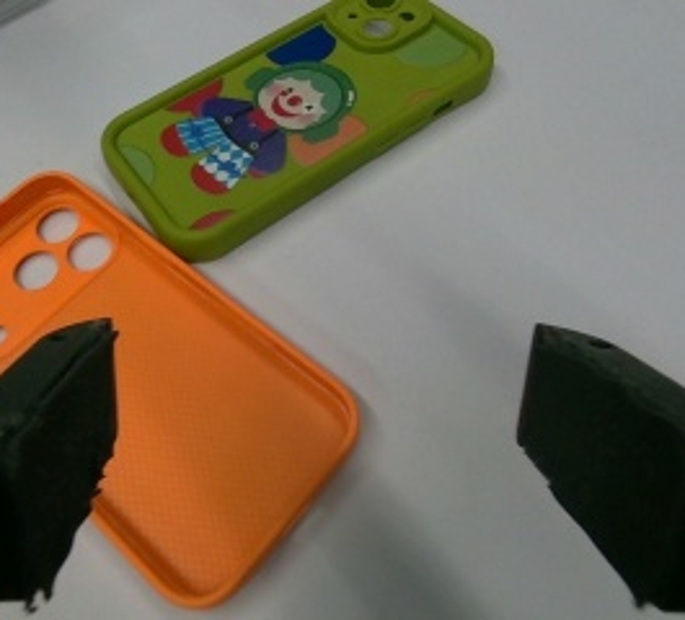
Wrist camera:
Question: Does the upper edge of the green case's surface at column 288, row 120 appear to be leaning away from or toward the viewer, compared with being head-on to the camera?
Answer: away from the viewer

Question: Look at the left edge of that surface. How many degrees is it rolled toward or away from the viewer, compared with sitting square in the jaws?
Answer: 7 deg away from the viewer

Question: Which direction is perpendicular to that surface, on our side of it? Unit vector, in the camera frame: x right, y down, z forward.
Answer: x=0.01, y=-0.47, z=-0.89

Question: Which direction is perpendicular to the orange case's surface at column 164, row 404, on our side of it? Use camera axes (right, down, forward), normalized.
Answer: x=0.01, y=-0.45, z=-0.89

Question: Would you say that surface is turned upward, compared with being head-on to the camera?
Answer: yes

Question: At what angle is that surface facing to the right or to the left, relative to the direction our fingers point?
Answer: 10 deg to the left

